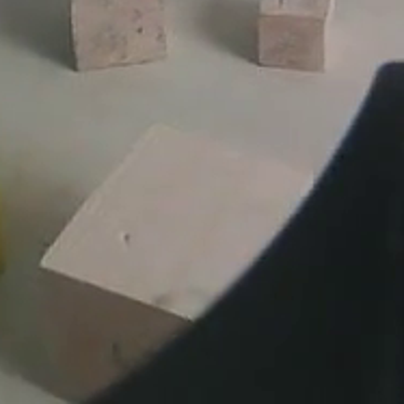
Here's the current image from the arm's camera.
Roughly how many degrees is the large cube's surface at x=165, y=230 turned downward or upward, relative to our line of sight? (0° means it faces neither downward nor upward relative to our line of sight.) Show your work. Normal (right, down, forward): [-0.05, -0.69, -0.72]
Result: up by 42 degrees
